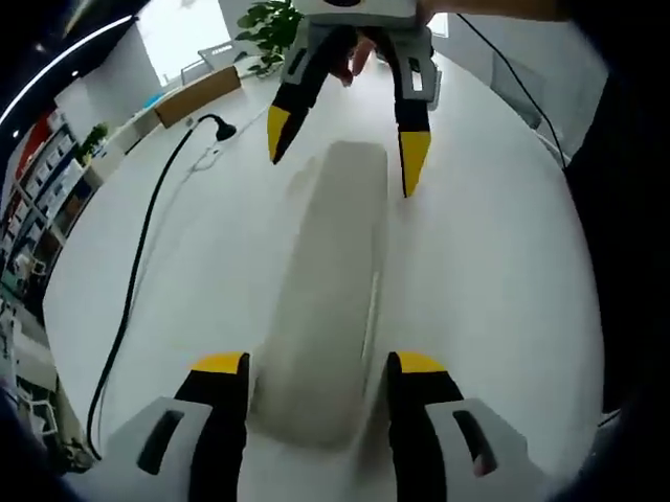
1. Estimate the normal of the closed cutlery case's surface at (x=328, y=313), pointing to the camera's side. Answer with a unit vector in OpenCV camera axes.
[-0.11, -0.53, -0.84]
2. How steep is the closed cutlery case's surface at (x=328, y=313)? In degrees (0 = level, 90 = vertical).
0 deg
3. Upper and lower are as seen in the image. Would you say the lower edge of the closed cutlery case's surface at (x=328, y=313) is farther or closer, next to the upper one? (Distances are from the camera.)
Closer
